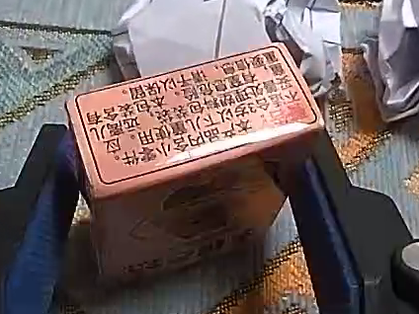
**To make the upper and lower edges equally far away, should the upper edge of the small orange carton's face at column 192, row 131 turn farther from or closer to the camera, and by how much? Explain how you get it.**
Normal (right, down, forward): (0.15, -0.37, -0.92)
Result: turn it closer to the camera by 24°

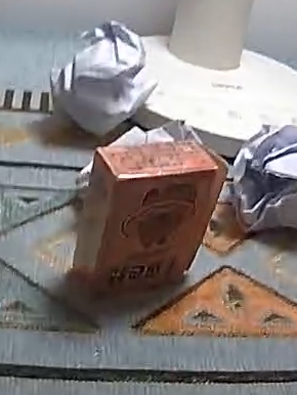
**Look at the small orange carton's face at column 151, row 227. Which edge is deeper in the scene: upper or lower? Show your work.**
Normal (right, down, forward): (0.44, 0.59, -0.68)
Result: the lower edge

